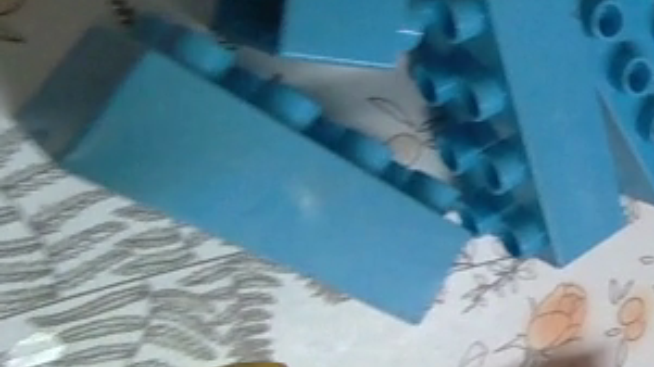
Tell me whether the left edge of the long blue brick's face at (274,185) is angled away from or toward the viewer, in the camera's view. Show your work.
Normal (right, down, forward): (0.39, 0.26, -0.89)
Result: toward the viewer
